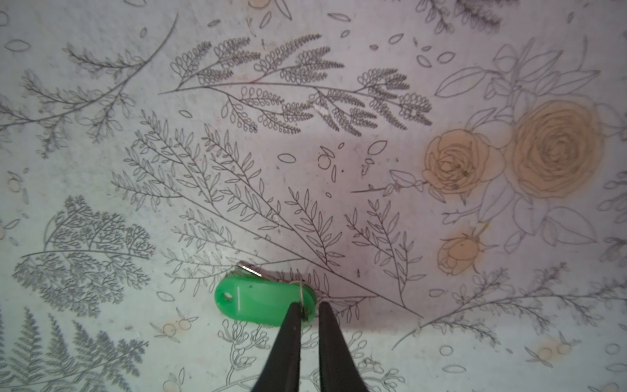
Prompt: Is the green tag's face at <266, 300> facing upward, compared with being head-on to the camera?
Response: no

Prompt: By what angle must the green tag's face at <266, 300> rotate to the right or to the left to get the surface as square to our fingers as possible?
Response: turn it 5 degrees right

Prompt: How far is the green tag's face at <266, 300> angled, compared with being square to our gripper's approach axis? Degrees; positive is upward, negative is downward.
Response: 18

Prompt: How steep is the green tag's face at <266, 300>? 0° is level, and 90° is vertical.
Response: 2 degrees

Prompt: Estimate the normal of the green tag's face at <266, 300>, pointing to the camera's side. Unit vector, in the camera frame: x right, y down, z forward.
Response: [-0.06, 0.18, -0.98]

